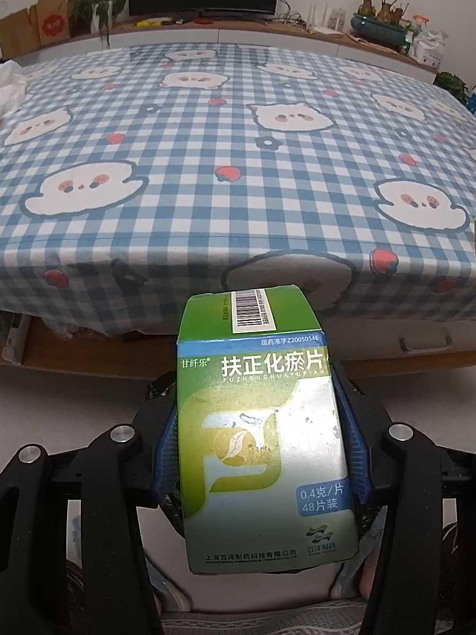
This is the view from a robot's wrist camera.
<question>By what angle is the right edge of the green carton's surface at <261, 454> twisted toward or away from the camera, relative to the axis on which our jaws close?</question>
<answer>1 deg toward the camera</answer>
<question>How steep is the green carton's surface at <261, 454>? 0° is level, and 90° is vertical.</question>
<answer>7 deg</answer>
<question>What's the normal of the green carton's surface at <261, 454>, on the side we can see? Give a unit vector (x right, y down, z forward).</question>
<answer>(-0.06, -0.48, -0.88)</answer>
